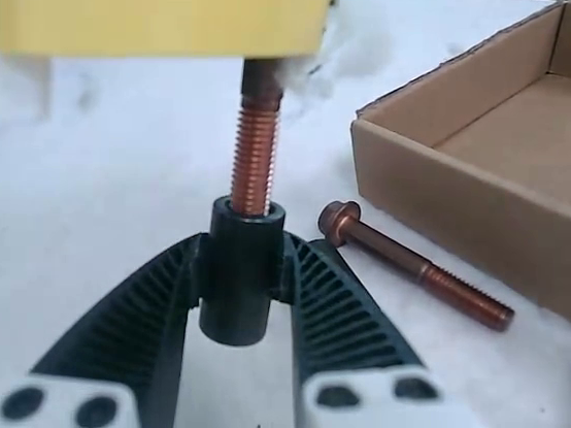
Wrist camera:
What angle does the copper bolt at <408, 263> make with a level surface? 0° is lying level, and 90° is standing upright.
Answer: 3 degrees.
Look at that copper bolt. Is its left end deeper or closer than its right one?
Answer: Deeper.
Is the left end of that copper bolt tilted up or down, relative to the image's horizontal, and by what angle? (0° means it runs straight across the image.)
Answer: 31 degrees up.
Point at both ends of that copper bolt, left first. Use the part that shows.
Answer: <322, 210> and <509, 324>
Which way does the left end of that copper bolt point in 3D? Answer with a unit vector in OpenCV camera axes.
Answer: x=-0.69, y=-0.45, z=0.56
